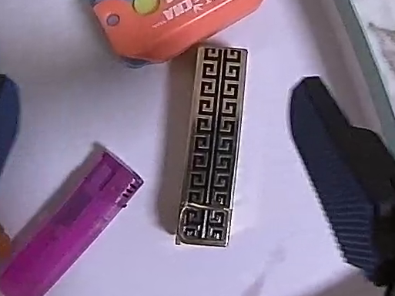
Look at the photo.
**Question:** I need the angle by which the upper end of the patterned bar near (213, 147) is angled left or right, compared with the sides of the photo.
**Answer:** Right by 5 deg

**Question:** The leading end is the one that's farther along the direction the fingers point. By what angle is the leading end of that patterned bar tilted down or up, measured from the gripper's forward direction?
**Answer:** Up by 53 deg

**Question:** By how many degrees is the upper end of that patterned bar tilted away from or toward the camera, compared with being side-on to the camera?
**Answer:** 0 deg

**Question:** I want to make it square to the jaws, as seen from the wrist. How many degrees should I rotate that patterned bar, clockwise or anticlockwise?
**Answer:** Turn it anticlockwise by 8 deg

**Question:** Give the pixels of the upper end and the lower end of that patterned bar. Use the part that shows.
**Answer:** (221, 47) and (202, 246)

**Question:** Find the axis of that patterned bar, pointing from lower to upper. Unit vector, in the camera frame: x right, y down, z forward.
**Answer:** [0.09, -1.00, -0.01]

